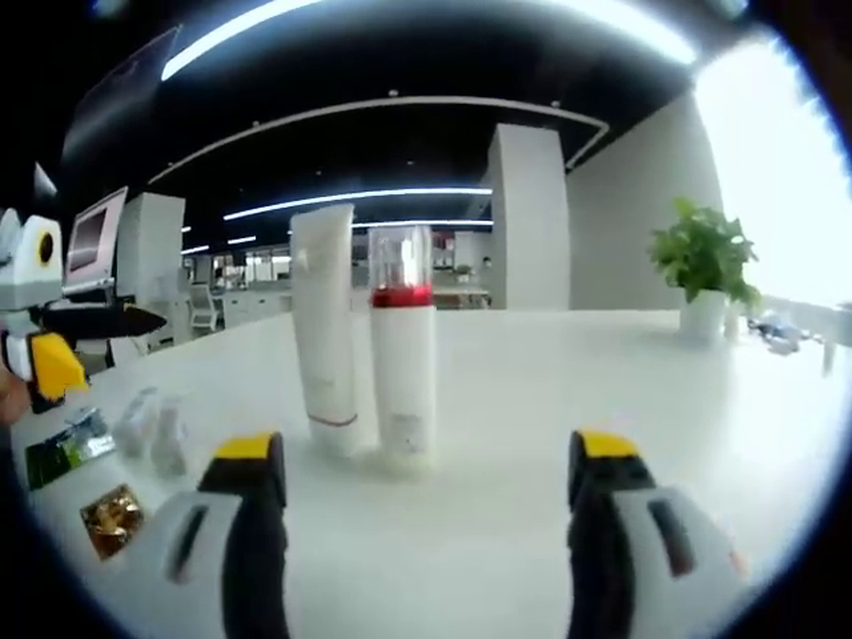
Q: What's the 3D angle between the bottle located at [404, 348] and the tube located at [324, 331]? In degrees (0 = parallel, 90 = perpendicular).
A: 4°.
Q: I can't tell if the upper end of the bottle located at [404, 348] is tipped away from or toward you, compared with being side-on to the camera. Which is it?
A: Toward.
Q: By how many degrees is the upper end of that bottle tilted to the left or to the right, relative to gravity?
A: 1° left.
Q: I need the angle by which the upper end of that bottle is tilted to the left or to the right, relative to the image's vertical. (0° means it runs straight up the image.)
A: 3° left.
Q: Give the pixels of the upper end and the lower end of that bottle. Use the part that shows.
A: [400, 225] and [411, 470]
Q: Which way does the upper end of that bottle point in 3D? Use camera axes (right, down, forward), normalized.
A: x=-0.03, y=-1.00, z=-0.08
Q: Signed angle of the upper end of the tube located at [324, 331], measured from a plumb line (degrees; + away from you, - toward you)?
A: 0
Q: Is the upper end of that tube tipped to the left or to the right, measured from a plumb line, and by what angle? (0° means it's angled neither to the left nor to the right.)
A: 1° right.
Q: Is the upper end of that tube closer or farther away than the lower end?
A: Closer.
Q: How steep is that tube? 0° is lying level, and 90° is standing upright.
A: 89°.
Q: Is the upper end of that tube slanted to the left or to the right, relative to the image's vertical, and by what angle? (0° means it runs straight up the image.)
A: 3° left.
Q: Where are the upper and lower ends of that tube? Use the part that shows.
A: [324, 205] and [338, 455]
